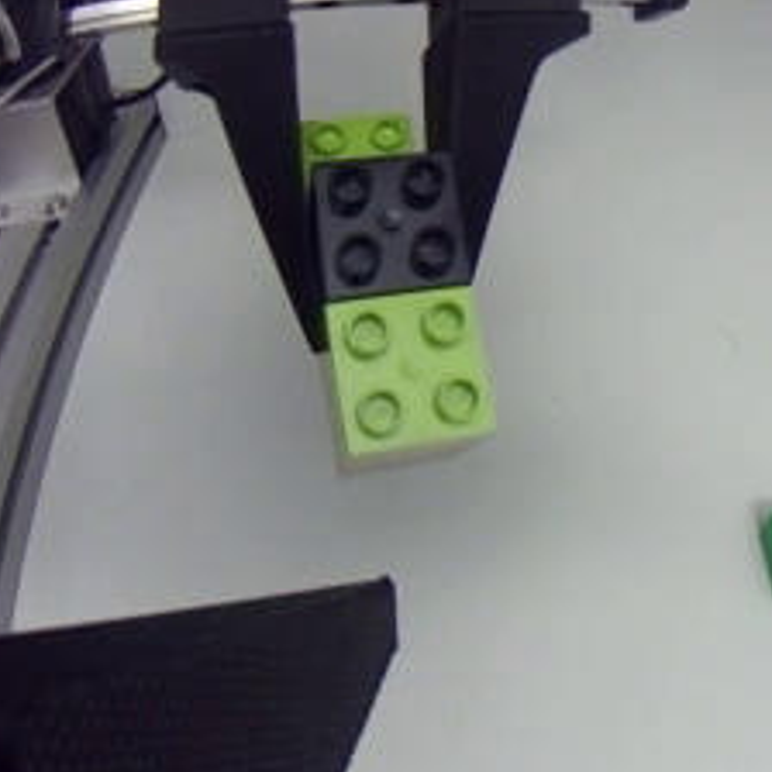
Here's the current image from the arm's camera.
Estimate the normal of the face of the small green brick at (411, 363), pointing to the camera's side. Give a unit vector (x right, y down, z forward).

(0.09, -0.14, -0.99)

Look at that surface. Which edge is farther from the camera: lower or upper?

The upper edge.

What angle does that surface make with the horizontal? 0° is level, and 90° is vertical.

31 degrees.

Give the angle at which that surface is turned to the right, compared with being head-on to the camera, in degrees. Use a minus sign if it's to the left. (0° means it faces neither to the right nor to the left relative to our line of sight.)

7

